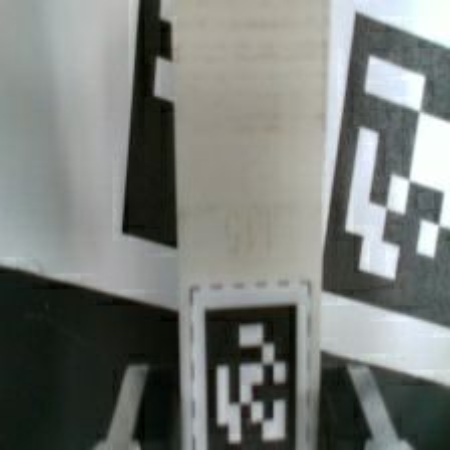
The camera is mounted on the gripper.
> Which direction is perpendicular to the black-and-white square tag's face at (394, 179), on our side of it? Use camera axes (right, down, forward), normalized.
[0.06, 0.19, -0.98]
